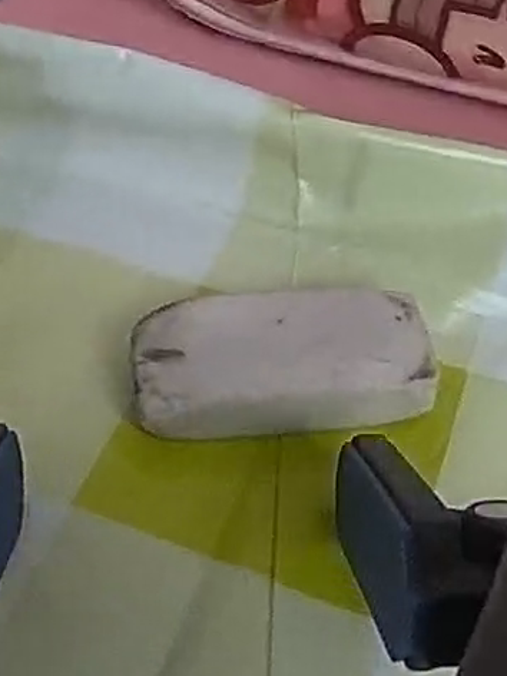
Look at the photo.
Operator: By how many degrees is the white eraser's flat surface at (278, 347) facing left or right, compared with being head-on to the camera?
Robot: 7 degrees right
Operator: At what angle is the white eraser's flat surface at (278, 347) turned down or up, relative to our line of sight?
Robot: 39 degrees up
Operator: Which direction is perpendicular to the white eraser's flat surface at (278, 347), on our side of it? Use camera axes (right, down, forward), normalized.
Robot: (0.08, -0.63, -0.77)
